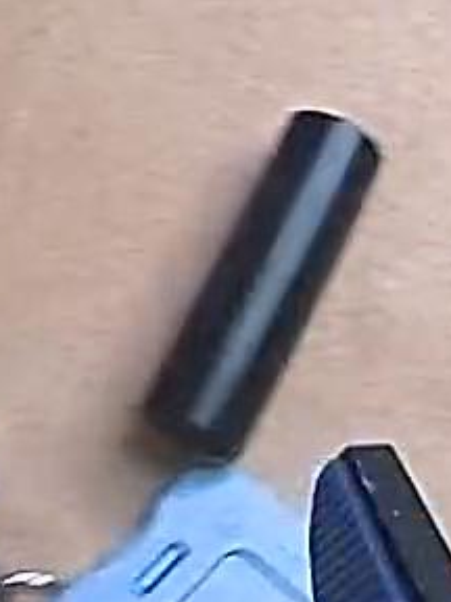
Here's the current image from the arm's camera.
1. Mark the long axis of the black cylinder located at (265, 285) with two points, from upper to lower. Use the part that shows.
(344, 119) and (183, 448)
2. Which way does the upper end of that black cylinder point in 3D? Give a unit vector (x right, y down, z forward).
[0.43, -0.86, 0.26]
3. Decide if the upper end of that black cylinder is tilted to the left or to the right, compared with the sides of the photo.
To the right
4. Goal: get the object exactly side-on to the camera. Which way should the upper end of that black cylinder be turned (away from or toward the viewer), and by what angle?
Turn it 17 degrees toward the viewer
